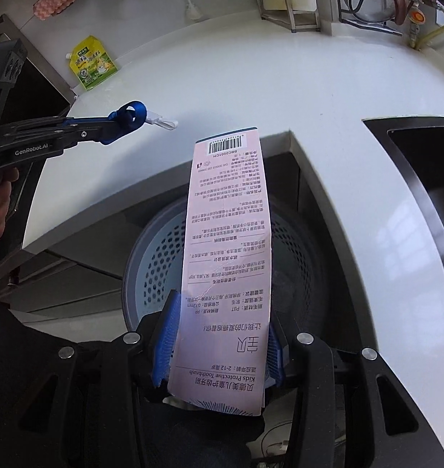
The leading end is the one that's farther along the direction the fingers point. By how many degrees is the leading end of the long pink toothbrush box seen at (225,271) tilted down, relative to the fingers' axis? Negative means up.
-50
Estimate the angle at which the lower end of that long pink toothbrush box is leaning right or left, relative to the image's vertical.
2° left
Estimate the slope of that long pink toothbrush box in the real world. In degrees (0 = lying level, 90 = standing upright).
6°
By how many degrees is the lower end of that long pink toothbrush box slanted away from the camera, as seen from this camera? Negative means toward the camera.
-29
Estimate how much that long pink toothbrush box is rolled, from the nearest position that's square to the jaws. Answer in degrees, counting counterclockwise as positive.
-4
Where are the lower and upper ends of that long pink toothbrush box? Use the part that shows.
(218,414) and (230,127)
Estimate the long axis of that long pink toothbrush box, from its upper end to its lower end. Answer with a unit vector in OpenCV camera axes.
(-0.04, 0.88, -0.47)
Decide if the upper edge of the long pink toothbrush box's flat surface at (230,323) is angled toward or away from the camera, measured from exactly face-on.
Away from the camera
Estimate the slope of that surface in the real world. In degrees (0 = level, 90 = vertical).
12°
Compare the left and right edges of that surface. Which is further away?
The left edge
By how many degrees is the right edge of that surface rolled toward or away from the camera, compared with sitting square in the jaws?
25° toward the camera
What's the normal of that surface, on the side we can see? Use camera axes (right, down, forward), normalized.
(-0.41, -0.48, -0.78)
